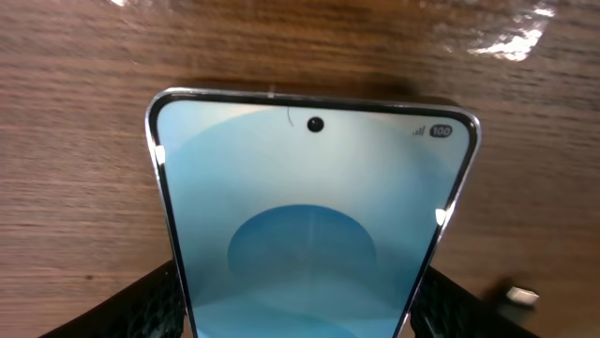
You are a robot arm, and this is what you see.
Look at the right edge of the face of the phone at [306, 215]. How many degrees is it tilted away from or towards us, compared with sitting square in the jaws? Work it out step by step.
Normal (right, down, forward): (0.00, 0.54, -0.84)
Line between the fingertips: (1.00, 0.01, 0.00)
Result: 1° away.
